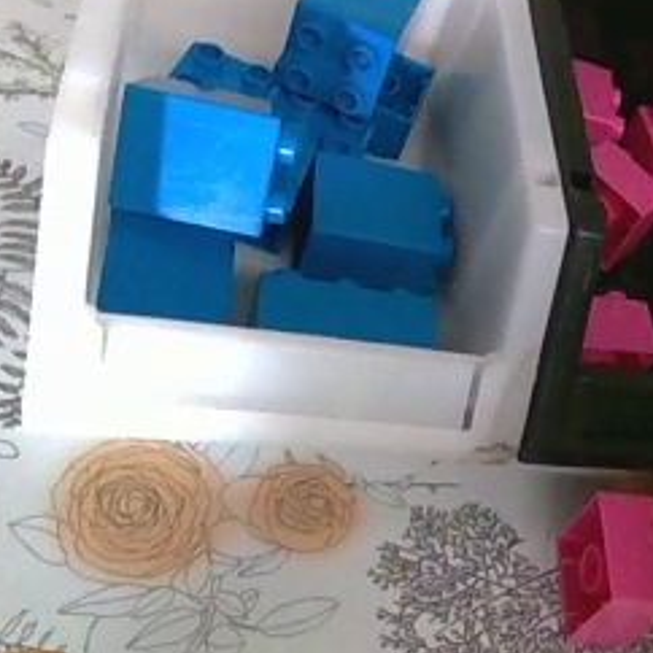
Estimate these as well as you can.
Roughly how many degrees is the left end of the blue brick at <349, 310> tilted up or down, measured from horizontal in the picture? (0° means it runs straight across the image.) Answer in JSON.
{"direction": "up", "degrees": 8}

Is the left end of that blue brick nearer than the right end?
Yes.

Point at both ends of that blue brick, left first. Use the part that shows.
<256, 297> and <439, 323>

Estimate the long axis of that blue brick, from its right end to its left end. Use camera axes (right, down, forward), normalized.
x=-0.98, y=-0.14, z=-0.13

